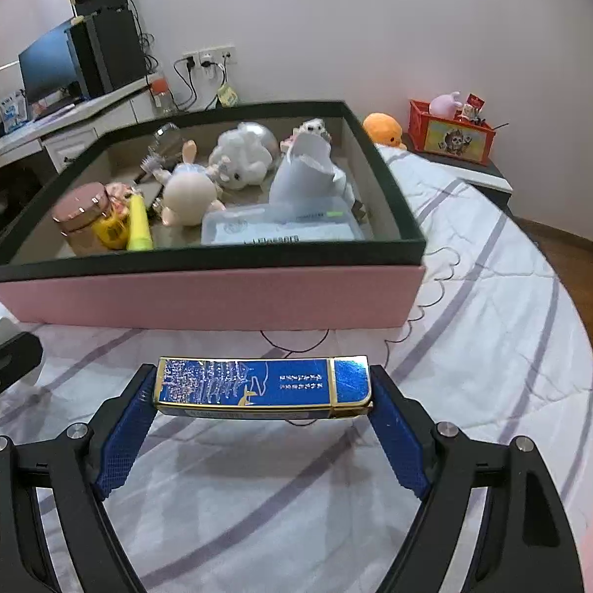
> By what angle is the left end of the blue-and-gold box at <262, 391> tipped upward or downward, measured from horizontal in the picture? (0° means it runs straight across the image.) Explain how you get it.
Ends: left <154, 383>; right <371, 389>
Result: 2° upward
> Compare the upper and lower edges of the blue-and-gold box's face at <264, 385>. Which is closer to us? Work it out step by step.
Normal (right, down, forward): x=0.05, y=-0.62, z=-0.78
Result: the lower edge
